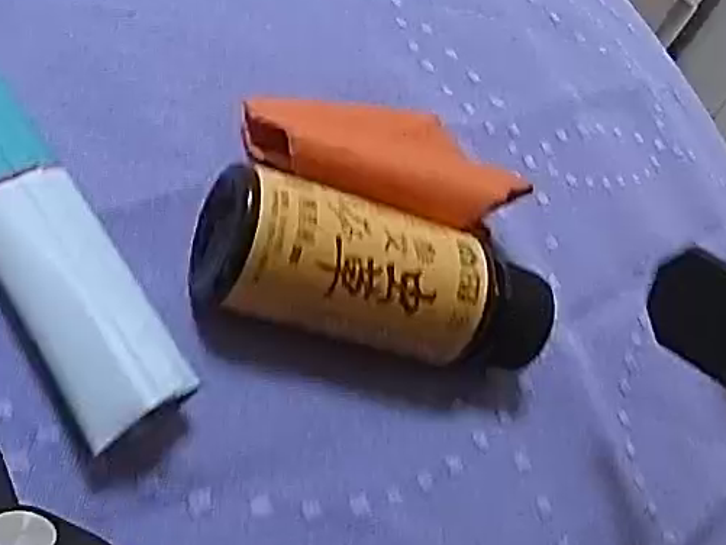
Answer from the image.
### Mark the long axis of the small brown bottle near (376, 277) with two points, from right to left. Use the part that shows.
(550, 333) and (198, 221)

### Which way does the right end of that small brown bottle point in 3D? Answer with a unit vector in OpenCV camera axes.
x=0.84, y=0.26, z=0.47

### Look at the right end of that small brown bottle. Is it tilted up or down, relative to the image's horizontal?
down

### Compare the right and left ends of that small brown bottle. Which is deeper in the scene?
the right end

